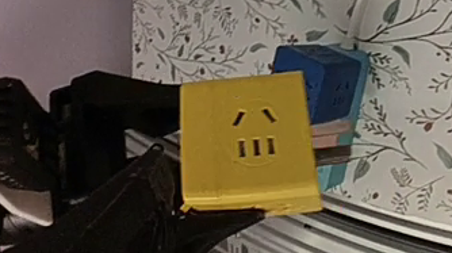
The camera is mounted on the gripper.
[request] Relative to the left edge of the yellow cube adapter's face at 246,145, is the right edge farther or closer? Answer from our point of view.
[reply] Closer
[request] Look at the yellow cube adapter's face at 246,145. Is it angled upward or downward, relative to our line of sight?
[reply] Upward
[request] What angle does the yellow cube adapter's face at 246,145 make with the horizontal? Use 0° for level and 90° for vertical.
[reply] 47°
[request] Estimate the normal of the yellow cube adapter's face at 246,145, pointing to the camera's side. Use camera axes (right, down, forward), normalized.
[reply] x=-0.20, y=-0.30, z=-0.93
